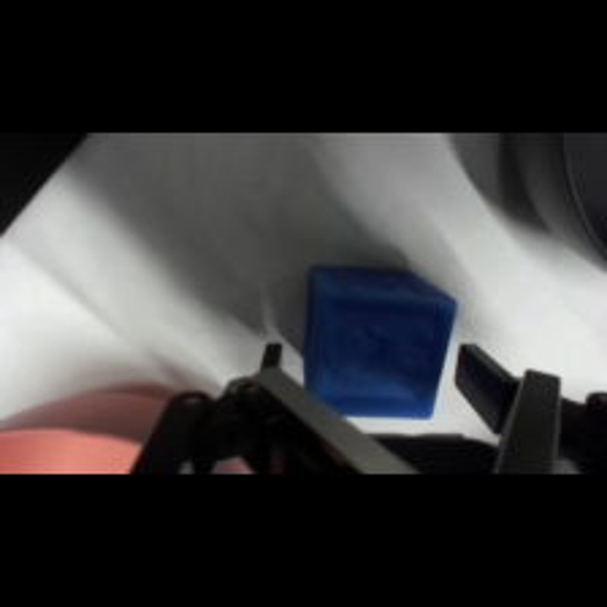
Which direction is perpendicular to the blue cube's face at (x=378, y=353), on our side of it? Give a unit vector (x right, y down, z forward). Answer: (0.00, 0.25, -0.97)
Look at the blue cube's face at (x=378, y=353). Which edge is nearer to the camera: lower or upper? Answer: the upper edge
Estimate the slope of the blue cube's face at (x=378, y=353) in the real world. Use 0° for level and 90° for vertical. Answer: 2 degrees
